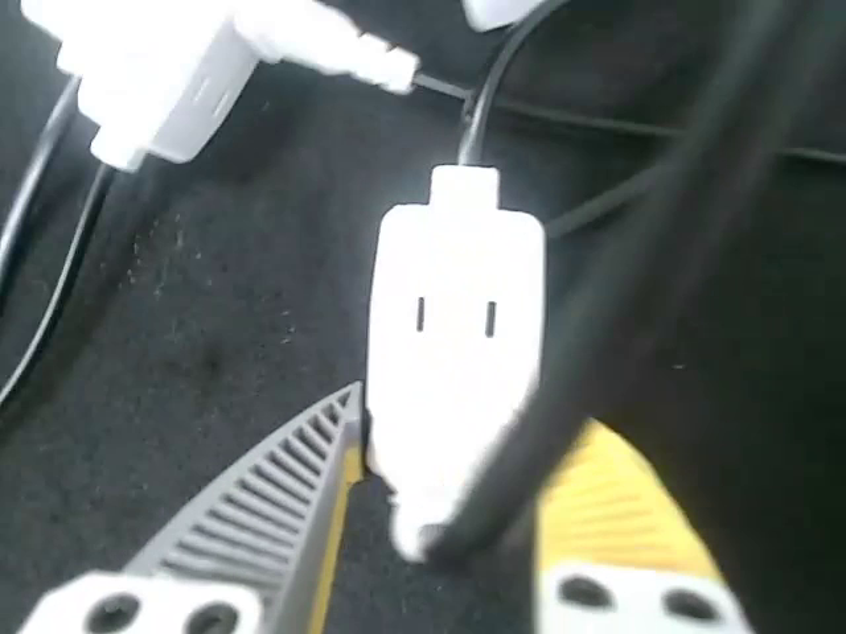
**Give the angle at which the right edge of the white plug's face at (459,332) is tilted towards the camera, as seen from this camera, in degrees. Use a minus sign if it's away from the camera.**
3

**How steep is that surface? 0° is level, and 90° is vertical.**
9 degrees

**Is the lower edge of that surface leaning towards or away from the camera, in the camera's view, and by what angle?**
towards the camera by 4 degrees

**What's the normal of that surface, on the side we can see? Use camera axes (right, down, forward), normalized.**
[-0.11, -0.10, -0.99]

